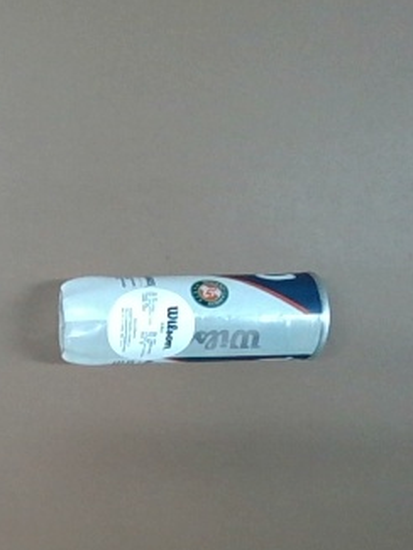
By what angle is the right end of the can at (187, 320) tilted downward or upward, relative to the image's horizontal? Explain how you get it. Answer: Ends: right (329, 318); left (59, 323)
Result: 1° up
